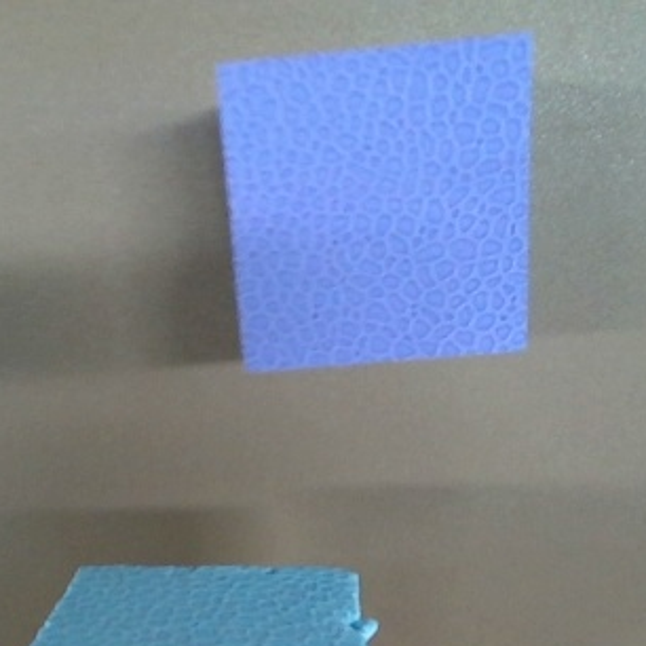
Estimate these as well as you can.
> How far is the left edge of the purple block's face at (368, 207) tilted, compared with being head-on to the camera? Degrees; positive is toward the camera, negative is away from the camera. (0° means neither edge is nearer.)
5
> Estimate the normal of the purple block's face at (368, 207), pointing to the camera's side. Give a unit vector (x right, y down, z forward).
[0.04, 0.16, -0.99]
